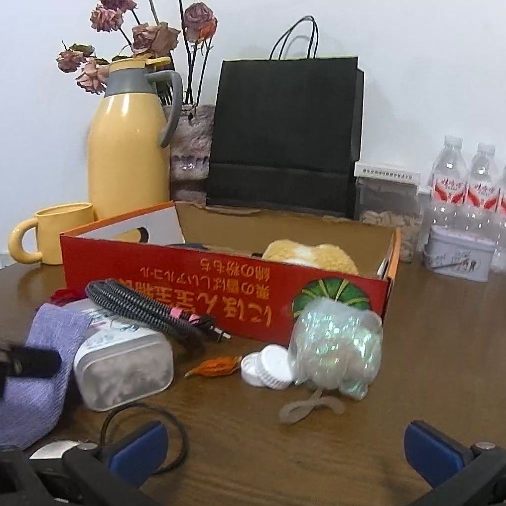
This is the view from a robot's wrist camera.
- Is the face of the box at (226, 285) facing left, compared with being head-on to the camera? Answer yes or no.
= yes
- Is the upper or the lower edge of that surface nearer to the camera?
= the upper edge
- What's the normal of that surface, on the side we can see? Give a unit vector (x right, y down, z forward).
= [-0.37, 0.28, -0.89]
